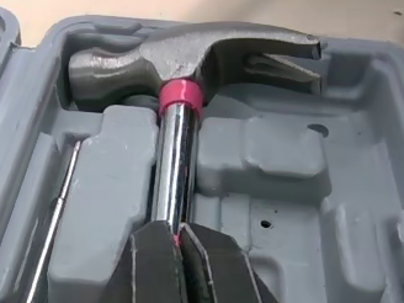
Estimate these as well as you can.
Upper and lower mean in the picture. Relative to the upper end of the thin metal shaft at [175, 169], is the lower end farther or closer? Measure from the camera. closer
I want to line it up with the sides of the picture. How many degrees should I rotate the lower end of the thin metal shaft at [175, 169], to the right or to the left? turn it right by 8°
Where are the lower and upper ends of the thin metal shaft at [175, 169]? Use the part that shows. [166, 232] and [184, 104]
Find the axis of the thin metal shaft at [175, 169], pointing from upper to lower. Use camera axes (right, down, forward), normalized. (-0.08, 0.77, -0.63)
